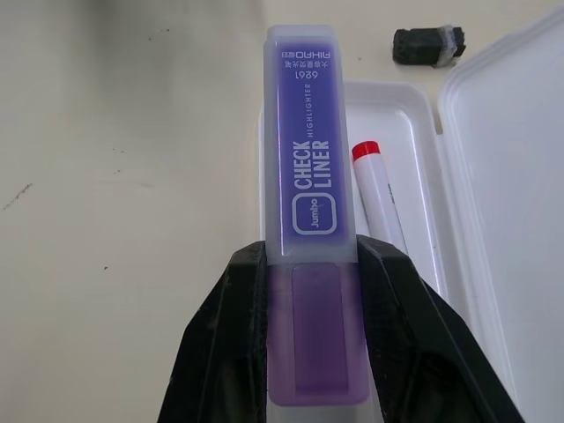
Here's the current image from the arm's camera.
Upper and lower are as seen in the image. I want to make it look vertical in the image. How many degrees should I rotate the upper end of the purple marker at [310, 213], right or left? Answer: Turn it right by 3°
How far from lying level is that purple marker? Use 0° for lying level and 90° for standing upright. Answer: 6°
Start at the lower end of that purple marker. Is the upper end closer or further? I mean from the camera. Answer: Further
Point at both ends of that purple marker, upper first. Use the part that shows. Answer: [299, 23] and [320, 405]
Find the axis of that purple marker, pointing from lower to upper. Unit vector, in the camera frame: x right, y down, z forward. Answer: [-0.04, -0.98, 0.21]
